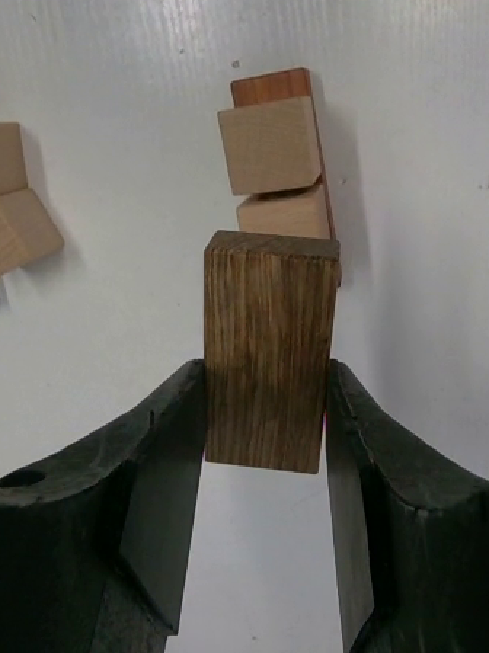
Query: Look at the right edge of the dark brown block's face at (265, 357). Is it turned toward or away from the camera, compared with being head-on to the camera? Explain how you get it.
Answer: Normal (right, down, forward): x=-0.17, y=0.44, z=-0.88
Result: toward the camera
